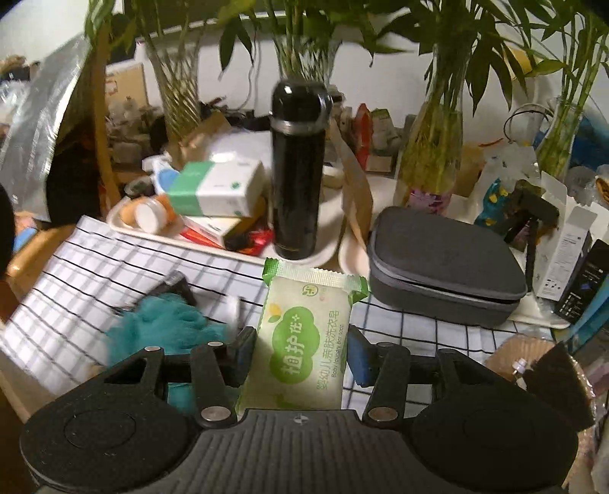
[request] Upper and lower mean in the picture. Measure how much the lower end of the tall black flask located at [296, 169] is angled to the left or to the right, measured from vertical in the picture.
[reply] 2 deg to the left
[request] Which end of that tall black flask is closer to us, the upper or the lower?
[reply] The upper end
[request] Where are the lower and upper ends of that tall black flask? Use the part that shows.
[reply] [293, 259] and [300, 80]
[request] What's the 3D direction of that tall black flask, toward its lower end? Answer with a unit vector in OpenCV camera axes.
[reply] (-0.05, 0.72, 0.70)
